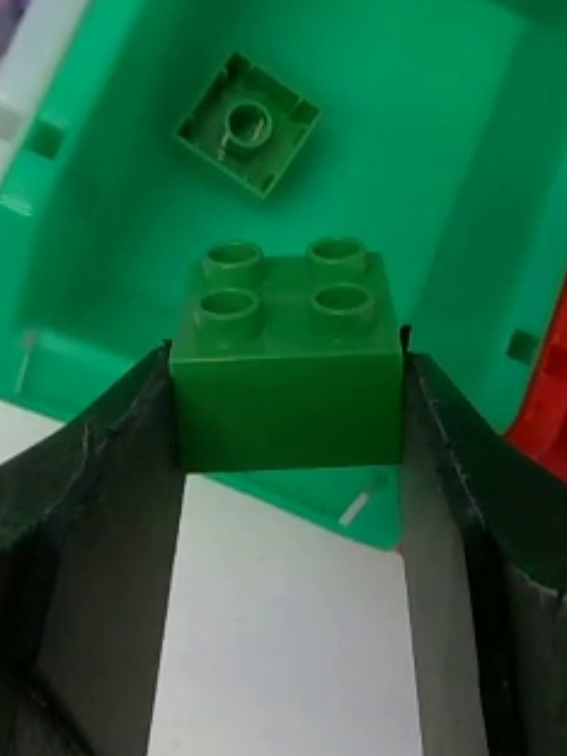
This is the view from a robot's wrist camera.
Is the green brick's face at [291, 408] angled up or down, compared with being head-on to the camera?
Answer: down
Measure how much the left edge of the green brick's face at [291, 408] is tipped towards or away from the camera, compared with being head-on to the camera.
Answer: 0°
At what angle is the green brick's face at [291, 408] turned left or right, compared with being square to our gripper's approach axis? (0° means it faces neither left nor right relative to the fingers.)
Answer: right by 3°
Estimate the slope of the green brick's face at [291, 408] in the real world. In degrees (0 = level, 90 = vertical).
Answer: 32°
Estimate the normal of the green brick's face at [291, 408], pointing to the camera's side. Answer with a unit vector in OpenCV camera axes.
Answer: (0.00, 0.54, -0.84)
